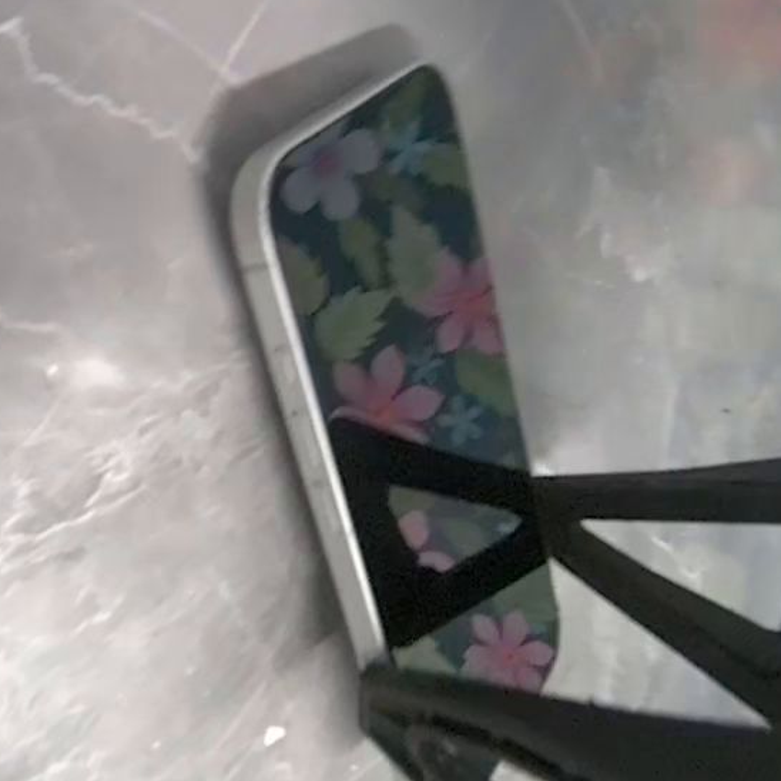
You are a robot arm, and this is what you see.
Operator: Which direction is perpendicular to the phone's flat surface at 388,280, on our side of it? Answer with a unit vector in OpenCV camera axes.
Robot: x=0.76, y=0.10, z=-0.64
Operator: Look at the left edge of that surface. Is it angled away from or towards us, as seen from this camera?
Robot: Towards.
